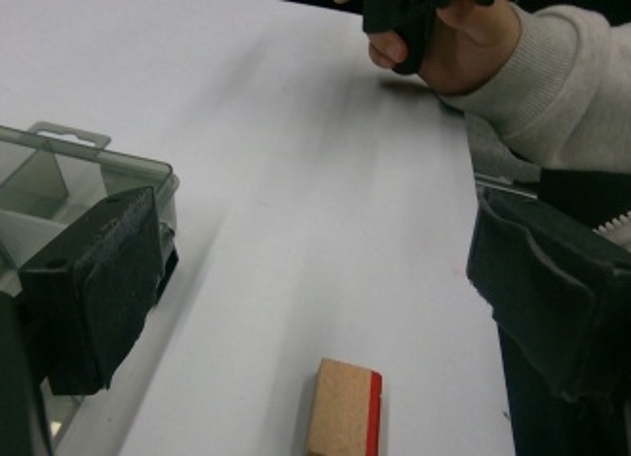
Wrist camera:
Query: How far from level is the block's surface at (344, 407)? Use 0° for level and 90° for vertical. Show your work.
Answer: Normal (right, down, forward): [0.14, -0.67, -0.73]
Up: [0.16, -0.67, -0.73]
Result: 1 deg
